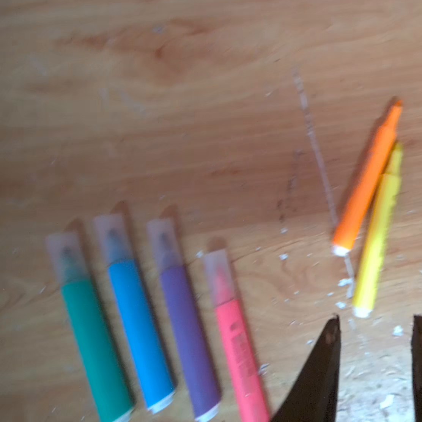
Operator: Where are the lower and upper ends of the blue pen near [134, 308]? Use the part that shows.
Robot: [163, 409] and [106, 214]
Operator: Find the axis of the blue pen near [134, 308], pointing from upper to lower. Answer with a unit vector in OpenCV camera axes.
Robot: x=0.31, y=0.90, z=-0.30
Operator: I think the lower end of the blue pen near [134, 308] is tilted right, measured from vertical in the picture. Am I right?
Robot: yes
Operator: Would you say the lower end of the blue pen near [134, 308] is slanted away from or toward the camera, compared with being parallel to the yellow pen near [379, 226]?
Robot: toward
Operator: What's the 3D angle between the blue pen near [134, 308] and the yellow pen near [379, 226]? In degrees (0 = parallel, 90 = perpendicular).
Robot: 40 degrees
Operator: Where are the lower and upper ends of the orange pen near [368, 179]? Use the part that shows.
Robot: [337, 256] and [400, 100]
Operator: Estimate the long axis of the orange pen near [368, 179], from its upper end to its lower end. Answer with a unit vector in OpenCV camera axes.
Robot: x=-0.39, y=0.91, z=0.14
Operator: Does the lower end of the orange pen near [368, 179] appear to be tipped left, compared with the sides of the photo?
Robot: yes
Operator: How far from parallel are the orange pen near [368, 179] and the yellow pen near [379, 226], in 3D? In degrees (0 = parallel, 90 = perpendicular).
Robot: 9 degrees
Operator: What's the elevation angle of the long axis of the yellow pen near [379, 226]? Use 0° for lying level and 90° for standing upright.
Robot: 1 degree
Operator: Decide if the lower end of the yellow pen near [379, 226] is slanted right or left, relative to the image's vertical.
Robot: left
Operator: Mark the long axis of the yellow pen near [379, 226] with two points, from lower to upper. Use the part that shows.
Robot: [359, 317] and [398, 142]
